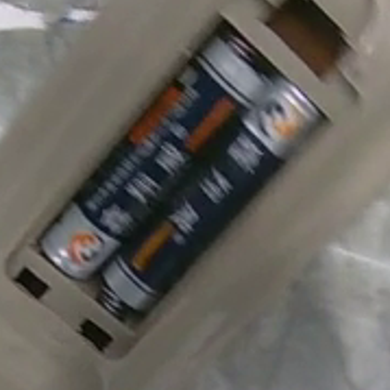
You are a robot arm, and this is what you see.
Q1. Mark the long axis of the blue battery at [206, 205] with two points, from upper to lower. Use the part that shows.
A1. [305, 94] and [110, 313]

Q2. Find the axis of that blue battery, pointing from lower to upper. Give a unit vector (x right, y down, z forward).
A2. (0.65, -0.72, -0.25)

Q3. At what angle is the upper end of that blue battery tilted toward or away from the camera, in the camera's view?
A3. 15° toward

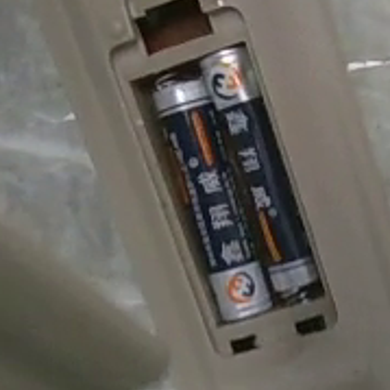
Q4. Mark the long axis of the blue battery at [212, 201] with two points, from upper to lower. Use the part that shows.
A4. [173, 77] and [249, 317]

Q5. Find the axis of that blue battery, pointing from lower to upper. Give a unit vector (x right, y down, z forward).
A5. (-0.30, -0.95, -0.02)

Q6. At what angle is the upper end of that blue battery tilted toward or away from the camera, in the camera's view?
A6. 2° toward

